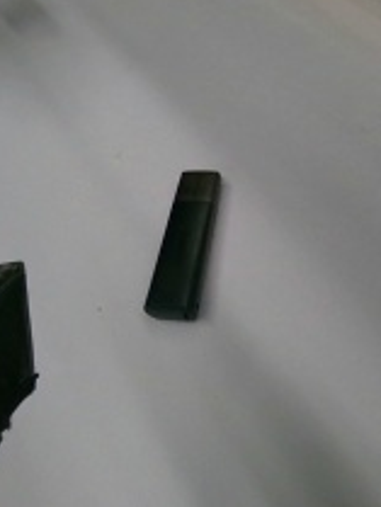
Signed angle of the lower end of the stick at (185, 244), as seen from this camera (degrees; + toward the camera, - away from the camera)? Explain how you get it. Ends: lower (166, 320); upper (204, 169)
Axis, upper to lower (right, down, forward): (-0.20, 0.84, -0.51)
Result: 32
